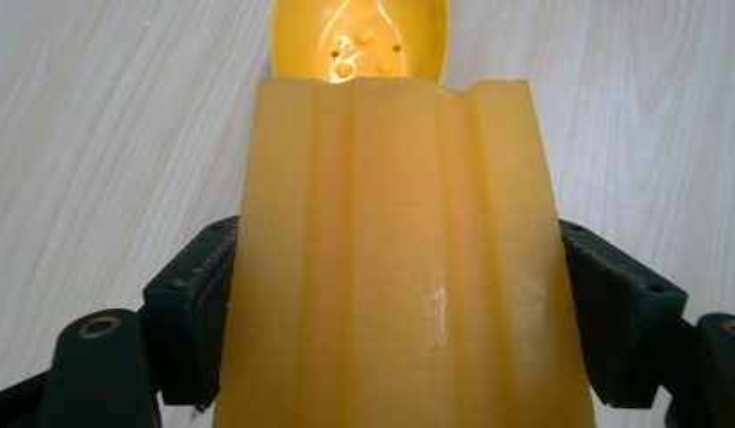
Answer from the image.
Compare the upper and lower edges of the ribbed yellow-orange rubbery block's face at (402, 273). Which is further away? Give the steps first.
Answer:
Normal (right, down, forward): x=0.02, y=-0.31, z=-0.95
Result: upper
